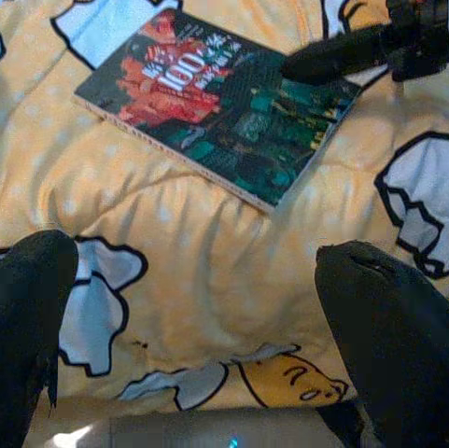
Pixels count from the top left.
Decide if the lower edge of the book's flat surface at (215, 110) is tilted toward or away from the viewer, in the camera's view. Toward the viewer
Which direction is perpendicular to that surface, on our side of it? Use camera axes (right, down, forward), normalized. [0.08, -0.43, -0.90]
